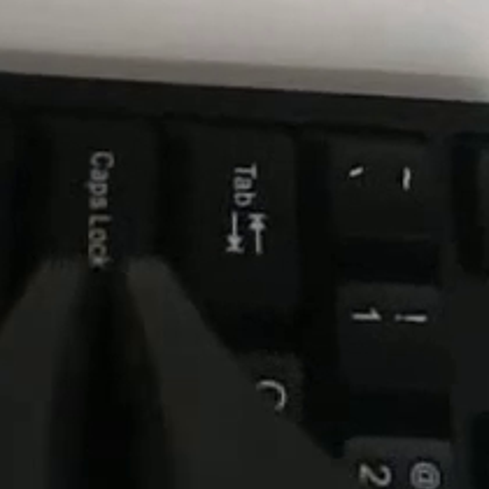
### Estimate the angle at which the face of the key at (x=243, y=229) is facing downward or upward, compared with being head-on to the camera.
upward by 12°

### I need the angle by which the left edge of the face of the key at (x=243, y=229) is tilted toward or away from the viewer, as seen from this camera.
toward the viewer by 16°

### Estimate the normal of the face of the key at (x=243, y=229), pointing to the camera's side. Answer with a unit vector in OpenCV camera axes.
[0.26, -0.19, -0.95]

